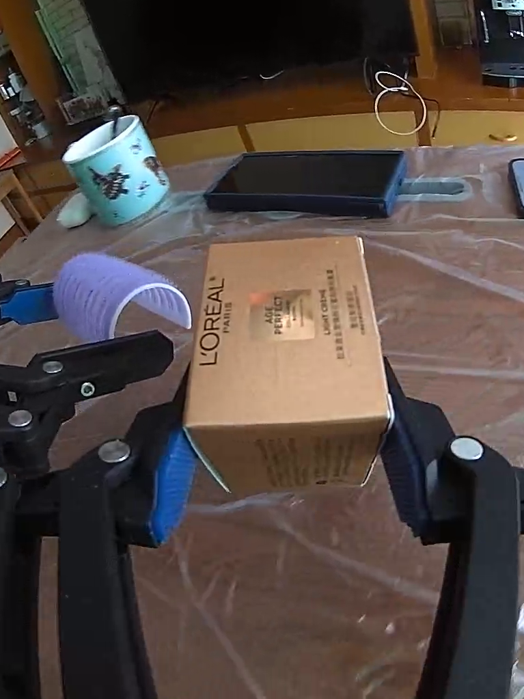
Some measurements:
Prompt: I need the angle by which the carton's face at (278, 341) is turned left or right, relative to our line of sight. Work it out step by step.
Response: Normal (right, down, forward): [-0.13, -0.51, -0.85]
Result: 6 degrees left

